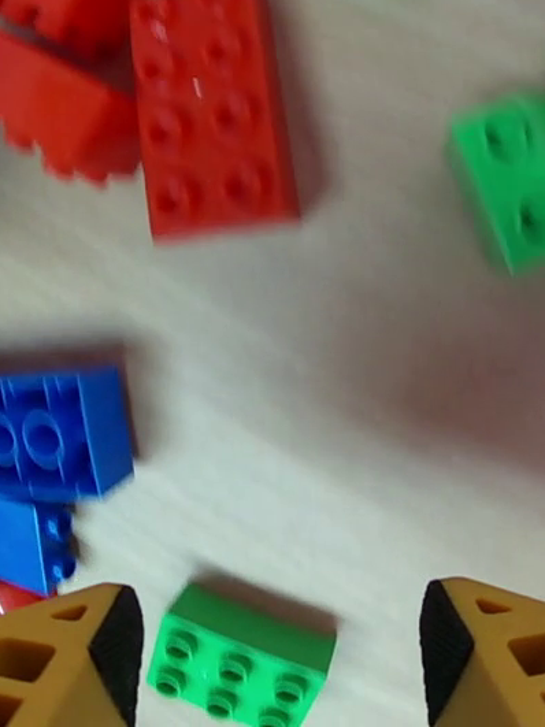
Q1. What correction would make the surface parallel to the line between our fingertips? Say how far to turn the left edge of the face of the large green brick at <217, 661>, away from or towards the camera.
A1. turn it 12 deg towards the camera

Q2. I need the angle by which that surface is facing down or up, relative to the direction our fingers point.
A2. 28 deg up

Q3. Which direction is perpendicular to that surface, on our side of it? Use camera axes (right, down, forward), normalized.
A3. [-0.21, 0.05, -0.98]

